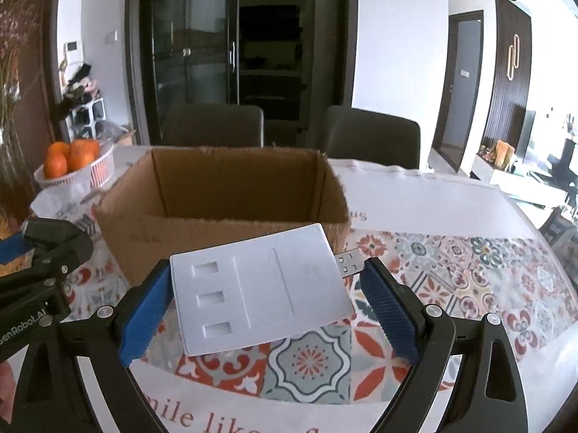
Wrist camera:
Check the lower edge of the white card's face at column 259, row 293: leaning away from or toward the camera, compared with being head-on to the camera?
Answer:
toward
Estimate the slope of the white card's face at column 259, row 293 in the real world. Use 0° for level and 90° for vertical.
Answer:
25 deg
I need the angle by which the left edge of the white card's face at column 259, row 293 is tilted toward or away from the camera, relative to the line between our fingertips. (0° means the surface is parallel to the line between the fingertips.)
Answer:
0 deg
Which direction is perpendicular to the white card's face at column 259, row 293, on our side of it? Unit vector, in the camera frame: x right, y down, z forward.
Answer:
(0.08, -0.46, -0.88)
